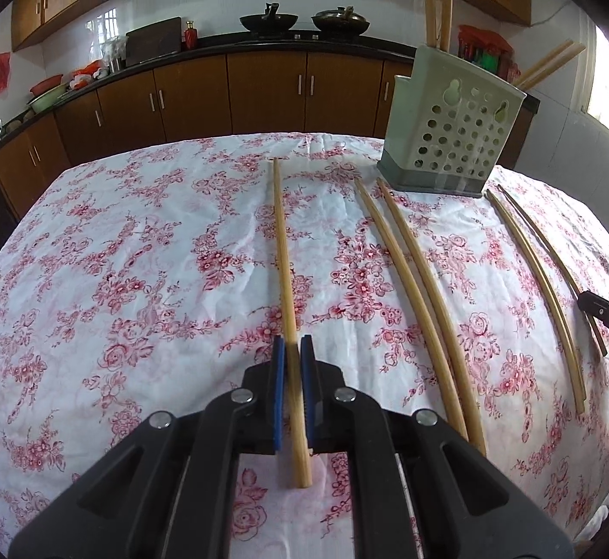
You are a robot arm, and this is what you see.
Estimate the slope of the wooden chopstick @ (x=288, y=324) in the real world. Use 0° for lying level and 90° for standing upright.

1 degree.

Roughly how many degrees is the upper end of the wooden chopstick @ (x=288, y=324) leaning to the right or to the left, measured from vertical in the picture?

To the left by 5 degrees.

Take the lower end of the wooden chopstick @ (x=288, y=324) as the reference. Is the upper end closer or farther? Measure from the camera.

Farther.

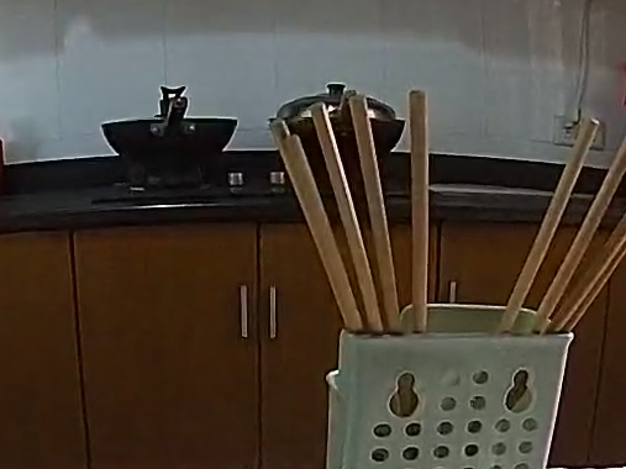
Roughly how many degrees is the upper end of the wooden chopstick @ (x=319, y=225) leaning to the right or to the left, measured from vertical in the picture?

To the left by 20 degrees.

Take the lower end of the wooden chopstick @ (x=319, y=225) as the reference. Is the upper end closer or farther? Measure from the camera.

Closer.

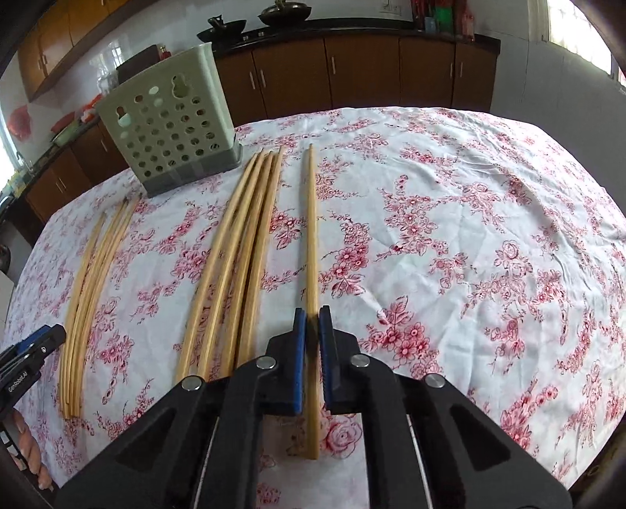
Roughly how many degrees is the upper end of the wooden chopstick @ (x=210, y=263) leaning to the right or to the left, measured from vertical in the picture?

To the right by 19 degrees.

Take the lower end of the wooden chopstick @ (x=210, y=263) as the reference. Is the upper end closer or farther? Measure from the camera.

Farther.

